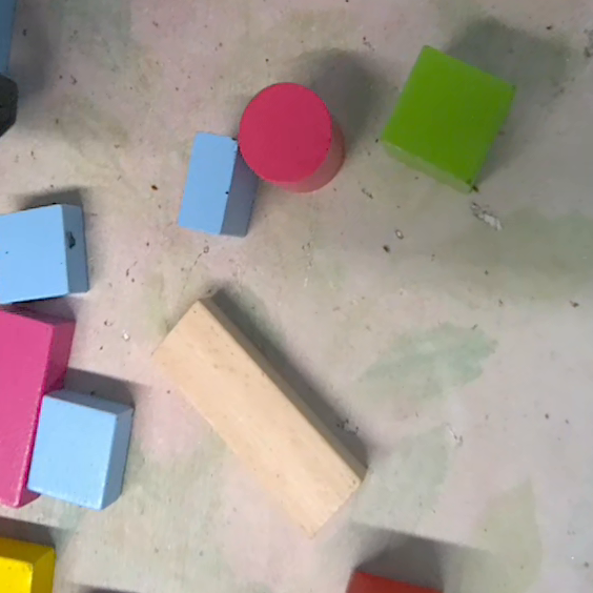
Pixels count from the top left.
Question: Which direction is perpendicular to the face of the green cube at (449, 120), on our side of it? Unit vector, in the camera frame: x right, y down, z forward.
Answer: x=-0.19, y=0.04, z=-0.98

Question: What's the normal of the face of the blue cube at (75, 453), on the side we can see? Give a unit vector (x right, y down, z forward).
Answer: x=-0.18, y=0.03, z=-0.98

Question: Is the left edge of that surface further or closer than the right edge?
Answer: Further.

